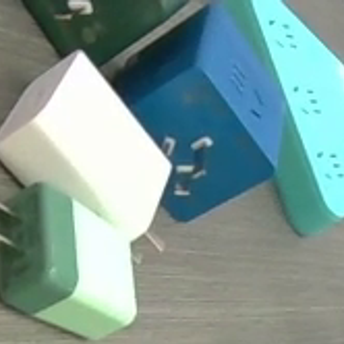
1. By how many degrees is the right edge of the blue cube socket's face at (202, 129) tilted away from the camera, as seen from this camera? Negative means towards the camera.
-6
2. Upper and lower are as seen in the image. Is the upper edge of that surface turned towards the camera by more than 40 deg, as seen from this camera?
No
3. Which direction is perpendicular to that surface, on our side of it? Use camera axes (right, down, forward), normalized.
x=-0.11, y=0.54, z=-0.83
